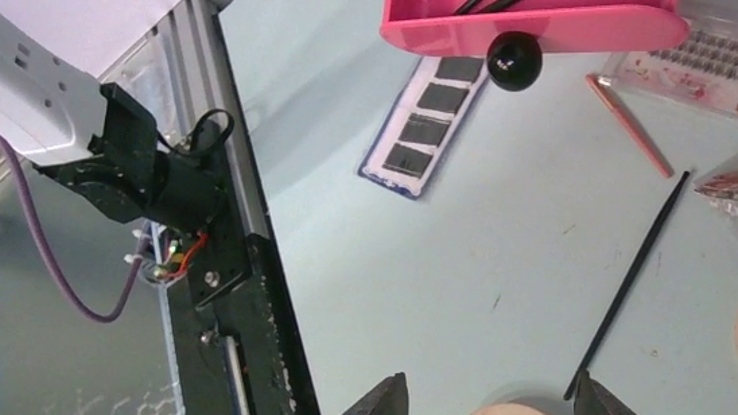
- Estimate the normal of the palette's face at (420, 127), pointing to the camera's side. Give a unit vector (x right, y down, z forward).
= [-0.60, -0.37, -0.71]
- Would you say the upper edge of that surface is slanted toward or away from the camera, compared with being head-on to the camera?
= away
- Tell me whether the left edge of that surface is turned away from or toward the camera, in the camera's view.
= away
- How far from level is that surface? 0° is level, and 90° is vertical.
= 1°
